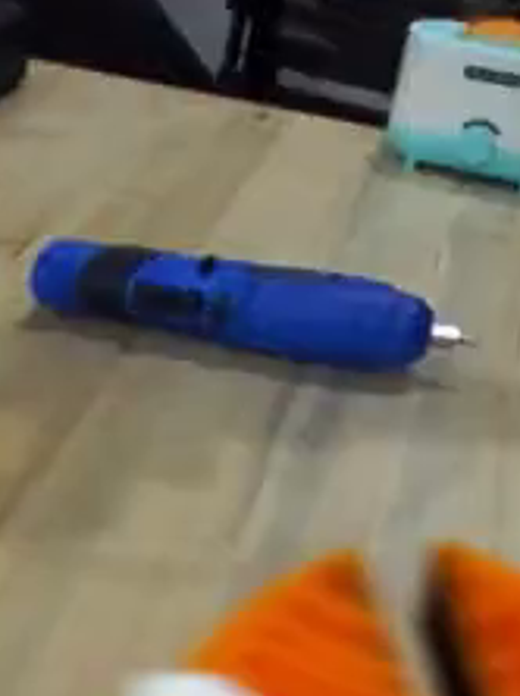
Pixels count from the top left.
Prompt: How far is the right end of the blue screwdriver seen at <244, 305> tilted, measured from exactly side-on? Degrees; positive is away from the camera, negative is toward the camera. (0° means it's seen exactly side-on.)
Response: -5

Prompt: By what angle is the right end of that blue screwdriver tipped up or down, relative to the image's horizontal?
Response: 11 degrees down

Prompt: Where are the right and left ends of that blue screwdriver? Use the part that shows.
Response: <460, 346> and <33, 265>

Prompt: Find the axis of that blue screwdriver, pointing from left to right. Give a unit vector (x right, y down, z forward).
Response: [0.98, 0.20, -0.07]

